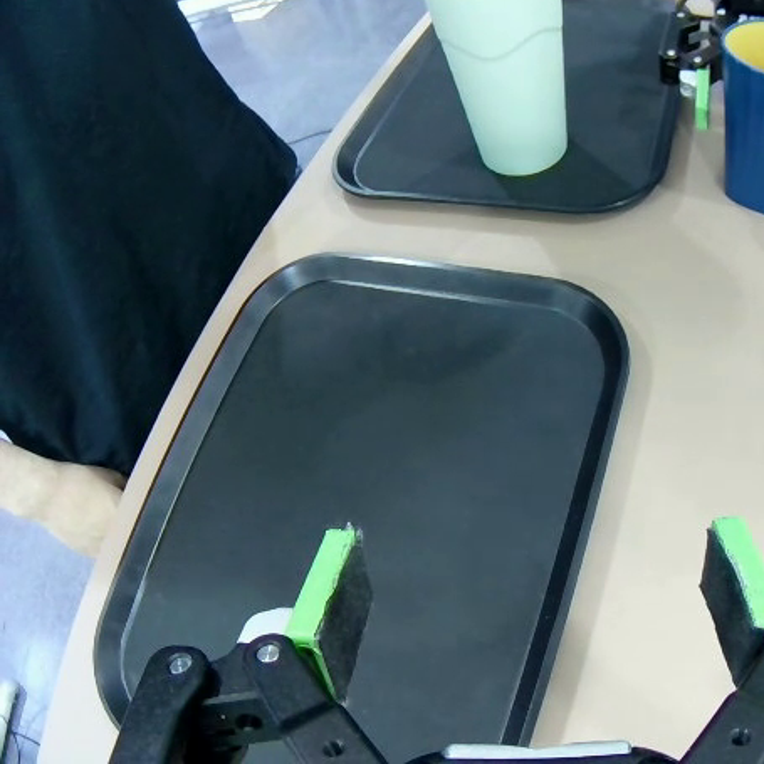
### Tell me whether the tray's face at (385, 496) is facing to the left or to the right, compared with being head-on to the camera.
Left.

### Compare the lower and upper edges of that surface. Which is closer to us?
Lower.

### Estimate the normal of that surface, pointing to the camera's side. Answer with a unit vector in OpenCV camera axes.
x=-0.34, y=-0.49, z=-0.80

